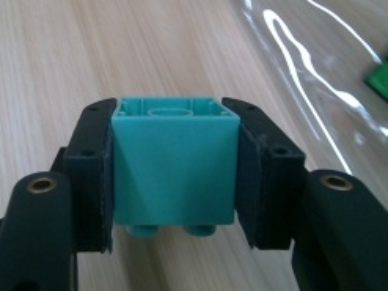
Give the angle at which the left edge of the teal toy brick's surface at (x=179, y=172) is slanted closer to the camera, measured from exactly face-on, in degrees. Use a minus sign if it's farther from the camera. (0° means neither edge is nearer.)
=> 6
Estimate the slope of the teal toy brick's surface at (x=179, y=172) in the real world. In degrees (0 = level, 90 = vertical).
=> 31°.
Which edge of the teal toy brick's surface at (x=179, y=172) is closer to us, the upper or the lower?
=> Upper.
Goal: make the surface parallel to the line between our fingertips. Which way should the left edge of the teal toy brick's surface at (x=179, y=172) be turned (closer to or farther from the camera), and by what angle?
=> Turn it closer to the camera by 1°.
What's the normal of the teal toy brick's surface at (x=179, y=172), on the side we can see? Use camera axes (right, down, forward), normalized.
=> [0.14, 0.16, -0.98]
